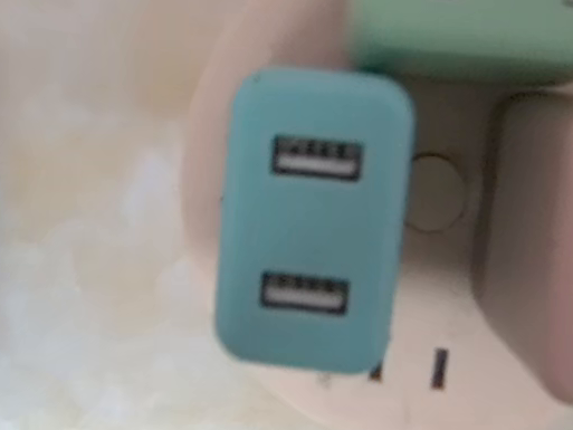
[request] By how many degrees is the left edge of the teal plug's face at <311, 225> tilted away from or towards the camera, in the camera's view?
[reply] 4 deg away
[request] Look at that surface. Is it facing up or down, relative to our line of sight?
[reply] down
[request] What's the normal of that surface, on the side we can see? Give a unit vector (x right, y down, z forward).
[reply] [-0.11, 0.18, -0.98]
